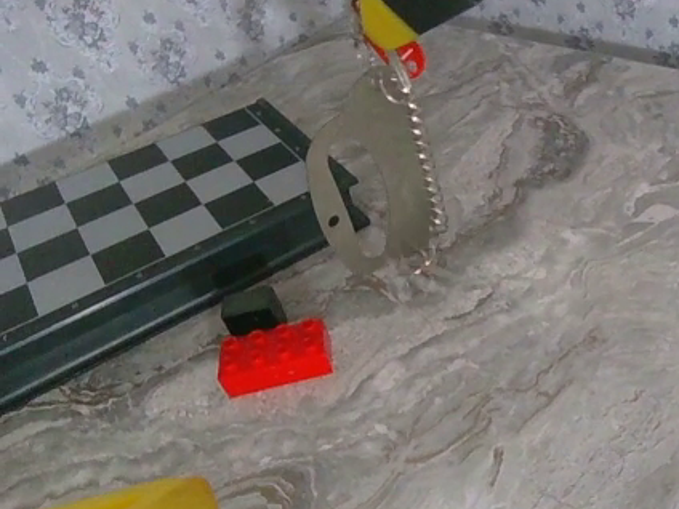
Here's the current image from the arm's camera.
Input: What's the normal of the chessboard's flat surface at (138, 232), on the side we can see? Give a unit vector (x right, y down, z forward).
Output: x=-0.25, y=-0.74, z=-0.63
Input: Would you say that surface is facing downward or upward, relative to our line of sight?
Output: Up
